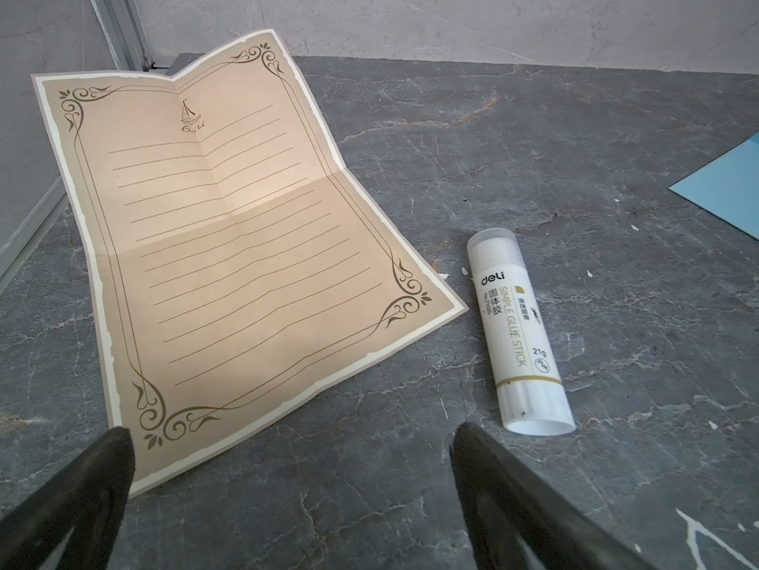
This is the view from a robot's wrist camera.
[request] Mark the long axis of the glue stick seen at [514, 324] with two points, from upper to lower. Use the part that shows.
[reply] [490, 228] and [540, 435]
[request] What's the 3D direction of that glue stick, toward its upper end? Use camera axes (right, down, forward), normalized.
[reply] x=0.01, y=-0.84, z=0.55
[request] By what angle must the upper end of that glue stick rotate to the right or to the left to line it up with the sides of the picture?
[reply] turn it to the right by 13°
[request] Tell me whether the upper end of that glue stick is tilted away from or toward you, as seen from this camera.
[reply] away from me
